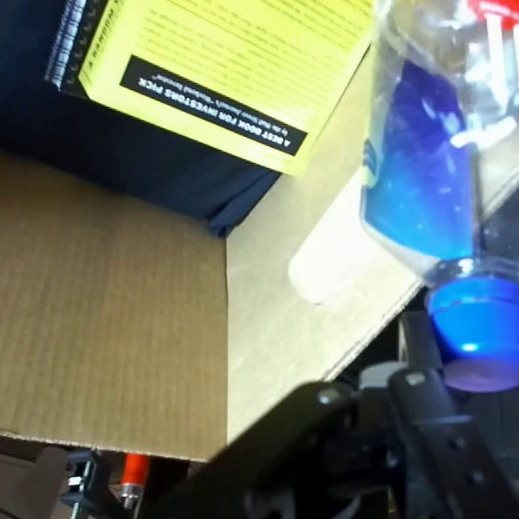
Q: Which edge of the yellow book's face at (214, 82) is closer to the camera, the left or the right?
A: left
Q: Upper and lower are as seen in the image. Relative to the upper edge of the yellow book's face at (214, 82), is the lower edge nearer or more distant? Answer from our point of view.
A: more distant
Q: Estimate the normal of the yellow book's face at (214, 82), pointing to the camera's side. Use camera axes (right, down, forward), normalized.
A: x=0.20, y=0.58, z=-0.79
